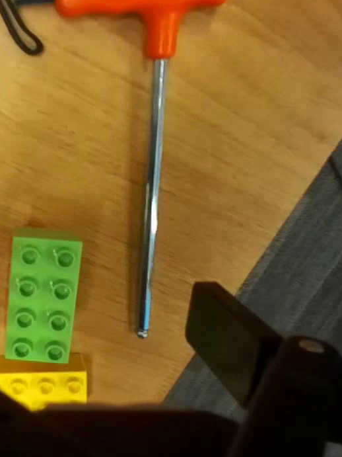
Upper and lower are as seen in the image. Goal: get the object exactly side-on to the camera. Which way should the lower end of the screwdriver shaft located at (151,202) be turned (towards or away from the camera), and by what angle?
Turn it towards the camera by 18 deg

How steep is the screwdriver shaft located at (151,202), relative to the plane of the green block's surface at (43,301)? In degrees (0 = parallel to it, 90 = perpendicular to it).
10 deg

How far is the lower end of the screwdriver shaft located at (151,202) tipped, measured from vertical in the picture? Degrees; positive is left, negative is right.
4

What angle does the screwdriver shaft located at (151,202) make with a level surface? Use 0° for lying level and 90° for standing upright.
0 deg

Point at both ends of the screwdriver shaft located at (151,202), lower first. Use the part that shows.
(141,338) and (162,59)

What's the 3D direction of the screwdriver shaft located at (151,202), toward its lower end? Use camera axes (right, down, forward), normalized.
(-0.08, 0.94, 0.33)

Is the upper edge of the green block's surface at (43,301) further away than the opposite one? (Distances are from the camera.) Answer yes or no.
No

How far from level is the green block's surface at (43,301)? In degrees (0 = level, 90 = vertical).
11 deg

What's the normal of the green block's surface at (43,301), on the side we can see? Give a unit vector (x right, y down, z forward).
(0.21, 0.16, -0.96)

